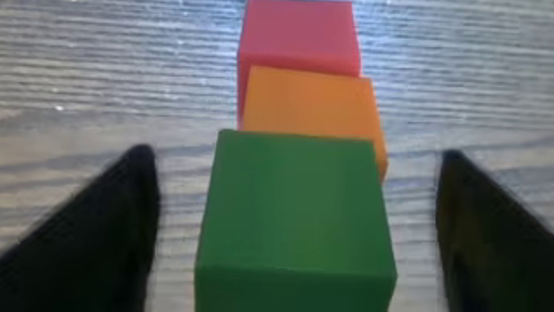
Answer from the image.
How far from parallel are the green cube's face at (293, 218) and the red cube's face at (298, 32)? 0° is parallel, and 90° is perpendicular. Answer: 4°
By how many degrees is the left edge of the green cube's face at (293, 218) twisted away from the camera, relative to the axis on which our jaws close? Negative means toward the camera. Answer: -2
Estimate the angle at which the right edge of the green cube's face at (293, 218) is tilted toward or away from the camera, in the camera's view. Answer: 3° away from the camera
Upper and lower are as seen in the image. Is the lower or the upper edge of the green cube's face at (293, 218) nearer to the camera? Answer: the lower edge
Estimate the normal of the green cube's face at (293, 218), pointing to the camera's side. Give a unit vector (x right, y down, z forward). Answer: x=0.03, y=-0.67, z=-0.74
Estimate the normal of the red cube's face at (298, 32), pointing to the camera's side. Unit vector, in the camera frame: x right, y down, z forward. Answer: x=0.02, y=-0.72, z=-0.69
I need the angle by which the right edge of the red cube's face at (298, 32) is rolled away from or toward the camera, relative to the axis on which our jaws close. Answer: 1° away from the camera
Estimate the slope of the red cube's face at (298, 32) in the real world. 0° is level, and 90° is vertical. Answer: 87°
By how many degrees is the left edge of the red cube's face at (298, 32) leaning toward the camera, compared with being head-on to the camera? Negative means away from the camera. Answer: 5
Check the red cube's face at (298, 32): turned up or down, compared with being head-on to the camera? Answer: up
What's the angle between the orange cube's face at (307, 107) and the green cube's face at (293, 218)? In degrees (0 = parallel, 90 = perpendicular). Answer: 4°
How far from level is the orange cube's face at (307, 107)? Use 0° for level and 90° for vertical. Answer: 87°
